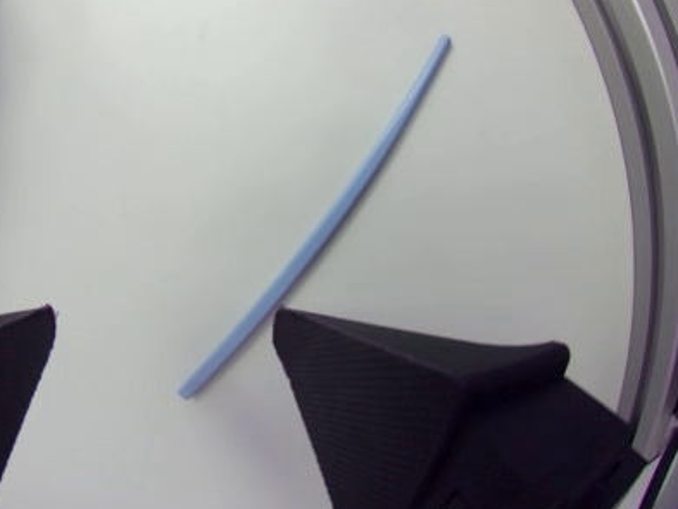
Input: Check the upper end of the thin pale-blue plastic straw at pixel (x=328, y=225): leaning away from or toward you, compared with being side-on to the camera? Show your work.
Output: Ends: upper (x=448, y=38); lower (x=182, y=396)
Axis, lower to upper (right, down, forward): x=0.62, y=-0.76, z=-0.20
Result: toward
